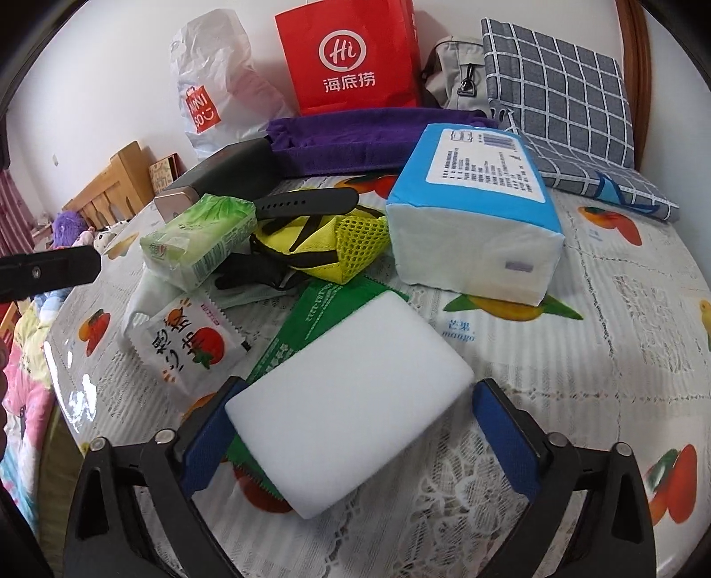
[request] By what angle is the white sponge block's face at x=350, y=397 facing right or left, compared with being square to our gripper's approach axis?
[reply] Left by 1 degree
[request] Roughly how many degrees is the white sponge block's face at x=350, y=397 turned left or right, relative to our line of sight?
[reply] Left by 3 degrees
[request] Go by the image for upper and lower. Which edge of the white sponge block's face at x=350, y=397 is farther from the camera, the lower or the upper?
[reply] Upper
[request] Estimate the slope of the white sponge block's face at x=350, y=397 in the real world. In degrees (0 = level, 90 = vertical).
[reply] 12 degrees
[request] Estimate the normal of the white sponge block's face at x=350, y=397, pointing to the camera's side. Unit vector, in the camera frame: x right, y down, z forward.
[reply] x=-0.03, y=-0.55, z=-0.84
